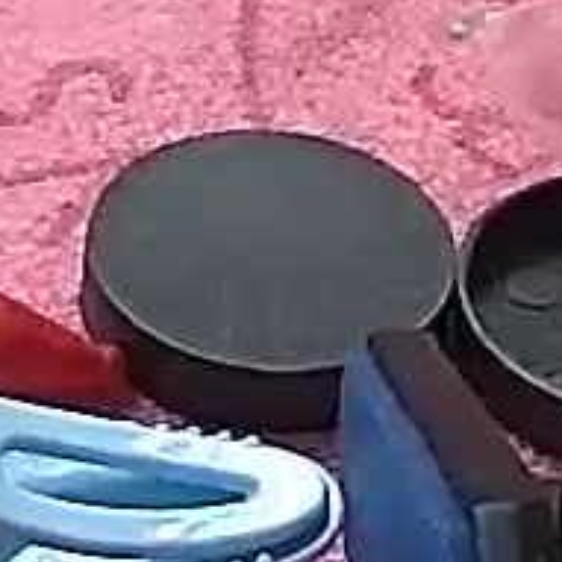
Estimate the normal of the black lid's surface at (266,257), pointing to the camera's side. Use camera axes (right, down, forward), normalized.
(0.08, -0.73, -0.67)
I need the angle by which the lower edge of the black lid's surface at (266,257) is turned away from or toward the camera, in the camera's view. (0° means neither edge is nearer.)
toward the camera by 48°
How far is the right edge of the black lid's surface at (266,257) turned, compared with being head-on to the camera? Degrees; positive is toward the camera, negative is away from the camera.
-7
